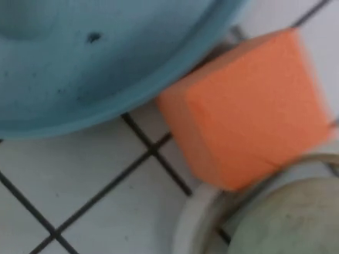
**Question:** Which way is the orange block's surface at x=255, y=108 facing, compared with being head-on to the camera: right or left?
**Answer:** Right.

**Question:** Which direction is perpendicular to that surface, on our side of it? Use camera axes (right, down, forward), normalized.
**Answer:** x=0.23, y=0.10, z=-0.97

